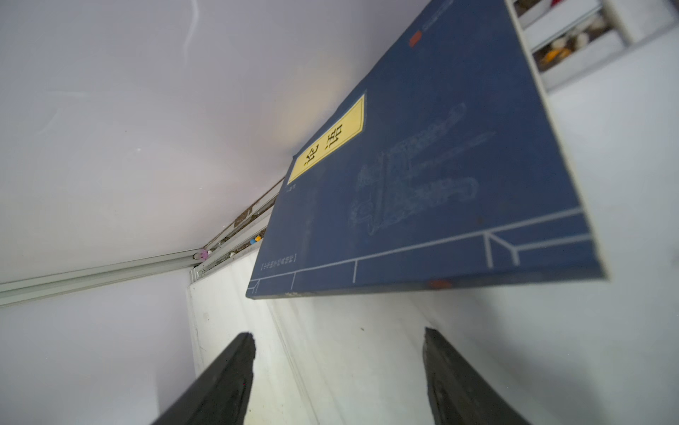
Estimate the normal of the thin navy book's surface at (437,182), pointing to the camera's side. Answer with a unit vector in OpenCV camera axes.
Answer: x=-0.77, y=-0.36, z=-0.53
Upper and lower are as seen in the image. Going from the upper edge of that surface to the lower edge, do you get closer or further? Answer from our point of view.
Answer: closer
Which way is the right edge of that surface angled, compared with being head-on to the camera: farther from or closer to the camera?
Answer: closer
